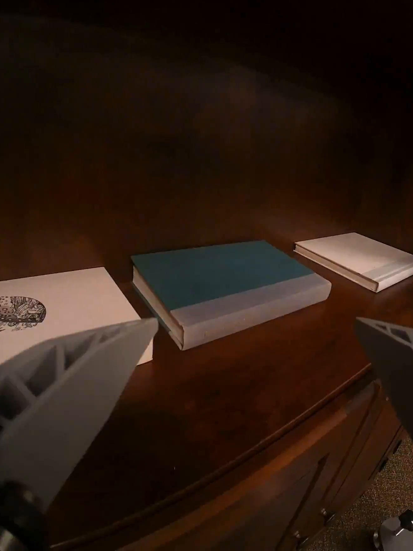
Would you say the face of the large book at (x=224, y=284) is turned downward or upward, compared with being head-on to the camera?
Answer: Up
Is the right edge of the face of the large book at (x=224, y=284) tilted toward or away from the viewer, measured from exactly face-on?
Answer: Away
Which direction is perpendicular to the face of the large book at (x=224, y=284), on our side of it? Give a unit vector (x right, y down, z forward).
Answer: x=0.12, y=-0.86, z=-0.49
